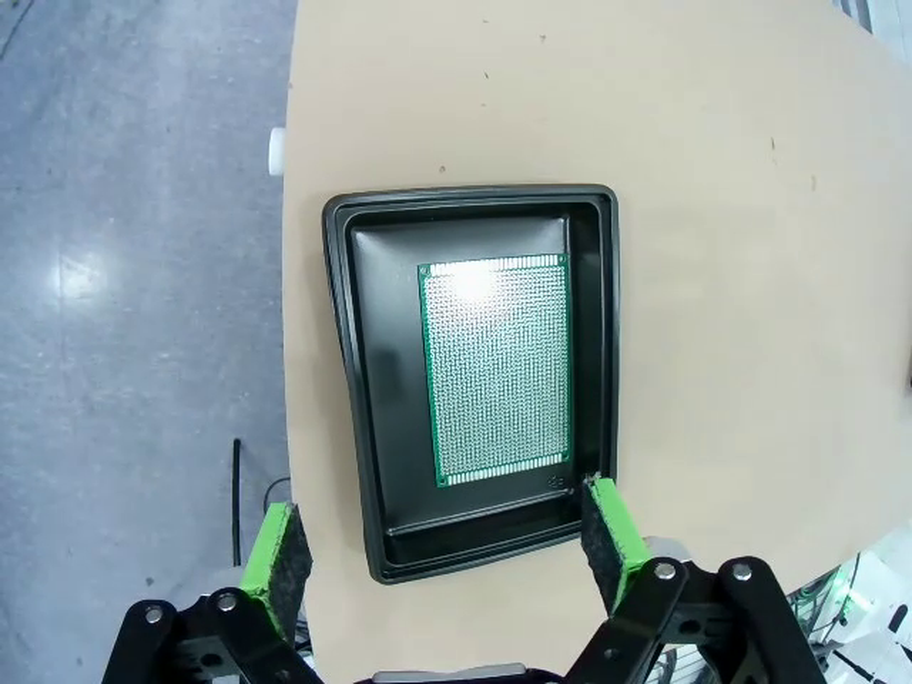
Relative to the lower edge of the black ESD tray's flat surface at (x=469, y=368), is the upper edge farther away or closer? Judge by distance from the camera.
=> closer
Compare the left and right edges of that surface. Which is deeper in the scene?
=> the right edge
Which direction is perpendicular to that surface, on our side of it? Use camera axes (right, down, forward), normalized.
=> [0.29, 0.19, -0.94]
